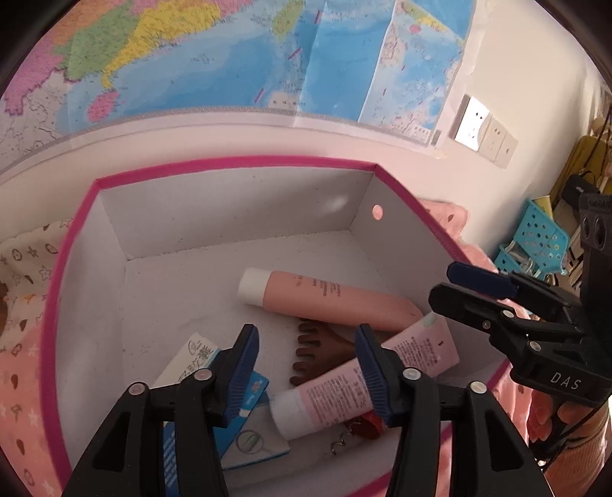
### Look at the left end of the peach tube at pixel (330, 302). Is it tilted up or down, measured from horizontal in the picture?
Up.

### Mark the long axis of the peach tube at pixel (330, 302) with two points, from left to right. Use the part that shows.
(239, 283) and (421, 319)

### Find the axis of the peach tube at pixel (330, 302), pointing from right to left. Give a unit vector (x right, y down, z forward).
x=-0.98, y=-0.20, z=0.02

